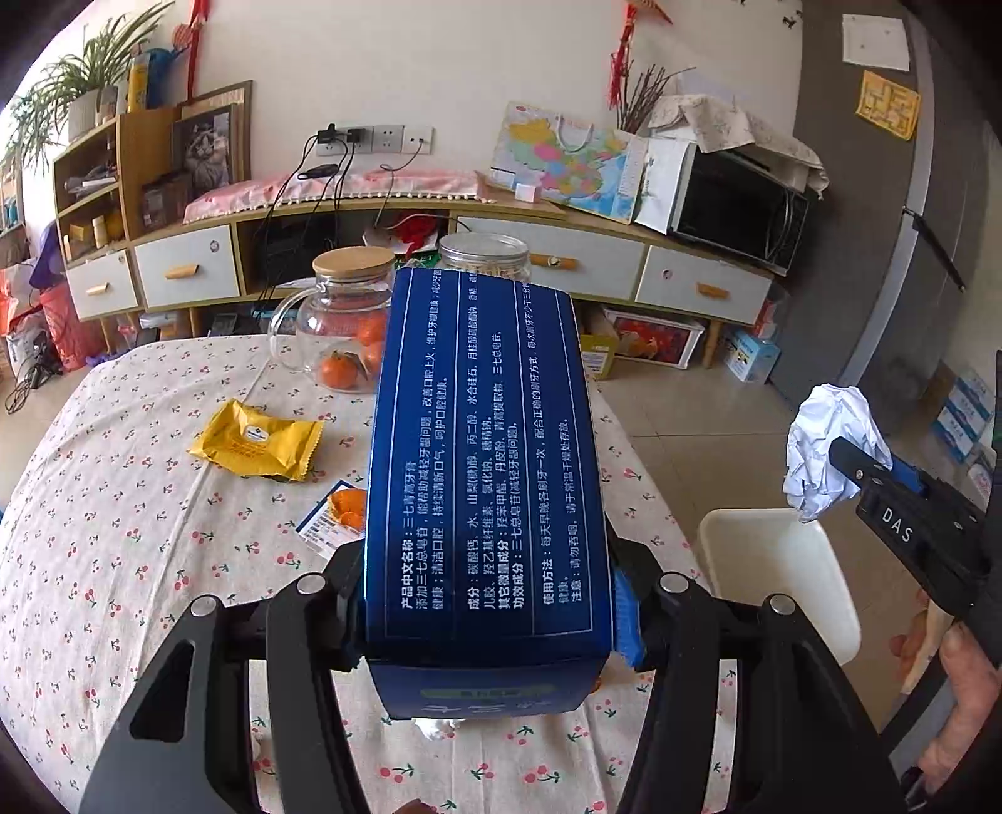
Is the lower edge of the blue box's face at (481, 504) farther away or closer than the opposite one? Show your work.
Normal (right, down, forward): (0.12, -0.50, -0.86)
Result: Closer
